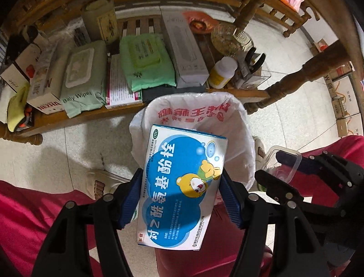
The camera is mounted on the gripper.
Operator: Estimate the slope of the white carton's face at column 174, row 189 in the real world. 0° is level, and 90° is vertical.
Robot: 8 degrees
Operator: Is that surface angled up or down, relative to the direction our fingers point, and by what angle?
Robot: Up by 21 degrees
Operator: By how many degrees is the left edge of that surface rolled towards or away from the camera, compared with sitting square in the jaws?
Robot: Towards by 3 degrees
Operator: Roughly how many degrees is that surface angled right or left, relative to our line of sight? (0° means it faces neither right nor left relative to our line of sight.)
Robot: Right by 1 degree
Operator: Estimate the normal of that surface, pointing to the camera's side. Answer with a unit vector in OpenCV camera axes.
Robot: (0.07, -0.07, -1.00)
